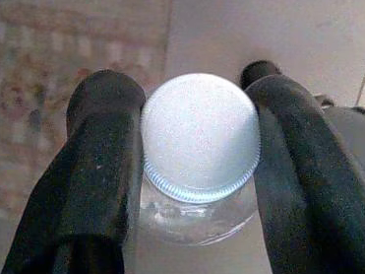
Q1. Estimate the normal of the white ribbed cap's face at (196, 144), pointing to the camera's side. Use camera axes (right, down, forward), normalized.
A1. (0.11, -0.03, -0.99)

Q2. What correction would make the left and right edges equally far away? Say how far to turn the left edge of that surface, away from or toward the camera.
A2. turn it away from the camera by 8 degrees

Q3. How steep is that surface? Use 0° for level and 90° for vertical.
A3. 23 degrees

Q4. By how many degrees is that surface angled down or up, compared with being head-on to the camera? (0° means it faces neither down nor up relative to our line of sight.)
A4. up by 1 degree

